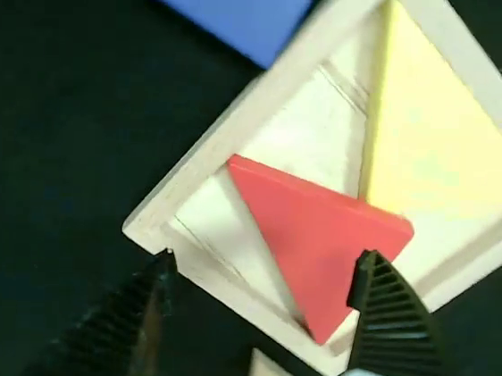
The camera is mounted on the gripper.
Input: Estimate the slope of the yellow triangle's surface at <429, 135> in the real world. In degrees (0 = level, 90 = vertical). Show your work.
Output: Normal (right, down, forward): (0.17, 0.44, -0.88)
Up: (0.18, 0.41, -0.89)
Result: 2°
